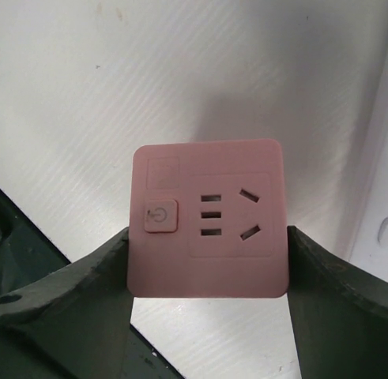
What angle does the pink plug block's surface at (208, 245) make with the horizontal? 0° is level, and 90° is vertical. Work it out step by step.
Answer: Normal (right, down, forward): (-0.18, -0.26, -0.95)
Up: (-0.30, 0.35, -0.89)
Result: 37°
